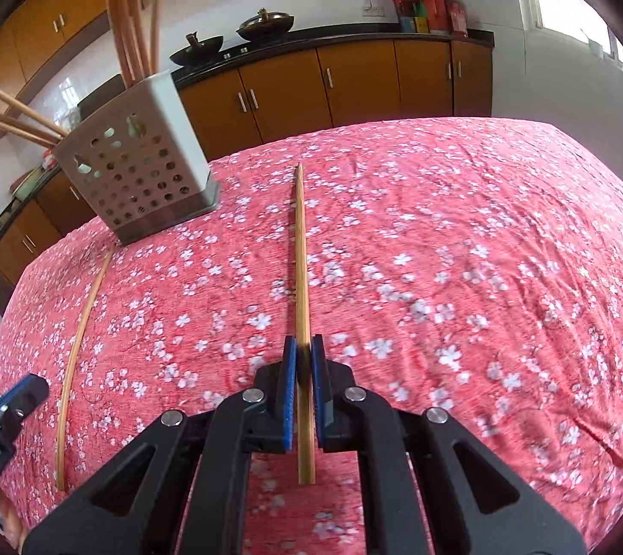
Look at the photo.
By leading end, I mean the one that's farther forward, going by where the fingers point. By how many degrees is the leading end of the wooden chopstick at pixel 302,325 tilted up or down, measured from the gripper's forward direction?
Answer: Up by 35 degrees
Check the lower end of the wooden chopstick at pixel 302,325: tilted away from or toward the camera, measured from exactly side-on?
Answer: Toward
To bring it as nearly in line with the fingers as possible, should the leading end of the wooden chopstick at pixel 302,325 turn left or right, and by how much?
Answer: Turn it right by 2 degrees
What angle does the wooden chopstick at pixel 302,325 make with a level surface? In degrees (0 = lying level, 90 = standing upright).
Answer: 1 degree
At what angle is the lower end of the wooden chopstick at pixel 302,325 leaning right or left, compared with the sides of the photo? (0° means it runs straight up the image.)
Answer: Right by 1 degree
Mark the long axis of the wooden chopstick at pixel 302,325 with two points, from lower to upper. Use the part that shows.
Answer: 307,484 and 299,164
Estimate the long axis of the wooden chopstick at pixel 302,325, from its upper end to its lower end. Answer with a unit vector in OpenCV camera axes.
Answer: (0.04, 0.77, -0.64)
